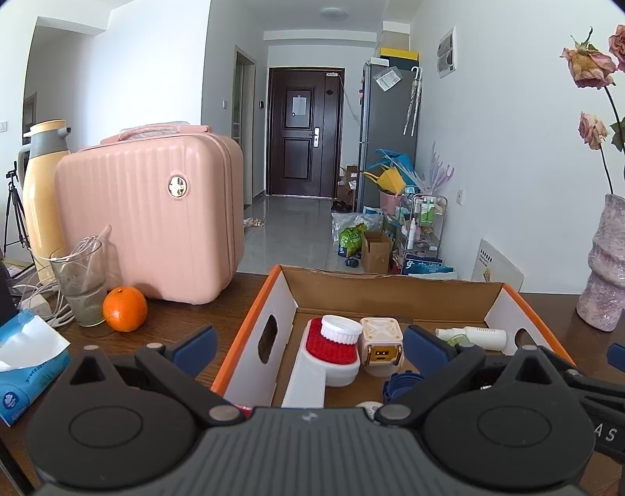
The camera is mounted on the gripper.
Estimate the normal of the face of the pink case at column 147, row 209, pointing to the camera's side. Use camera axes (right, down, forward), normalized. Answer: x=-0.03, y=0.37, z=-0.93
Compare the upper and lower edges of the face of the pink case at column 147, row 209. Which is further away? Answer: Lower.
